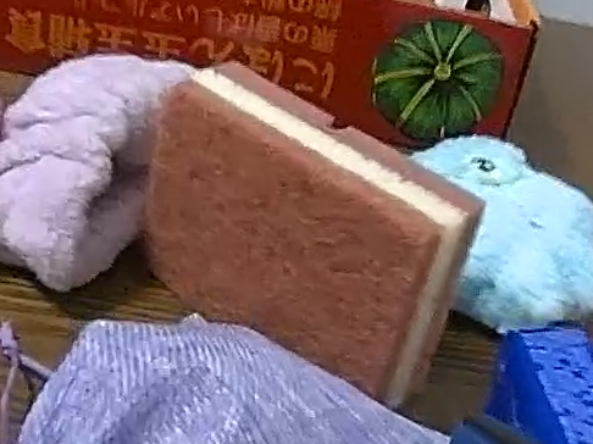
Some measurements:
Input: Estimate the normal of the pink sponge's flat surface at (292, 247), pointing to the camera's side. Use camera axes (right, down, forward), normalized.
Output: (-0.64, 0.29, -0.71)
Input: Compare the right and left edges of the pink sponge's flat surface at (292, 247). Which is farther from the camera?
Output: the left edge
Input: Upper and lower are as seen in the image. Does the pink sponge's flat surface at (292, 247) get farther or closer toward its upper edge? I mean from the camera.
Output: closer
